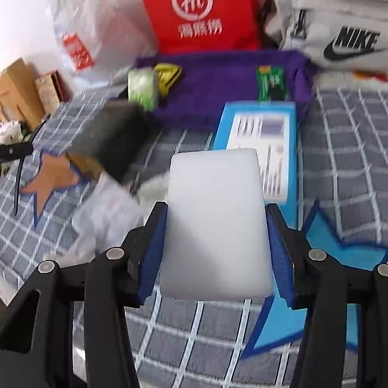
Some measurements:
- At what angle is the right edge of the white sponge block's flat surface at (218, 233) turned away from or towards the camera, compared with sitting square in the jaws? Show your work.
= Normal (right, down, forward): (-0.17, -0.49, -0.86)
Line between the fingertips: (1.00, 0.01, -0.09)
Result: 6° towards
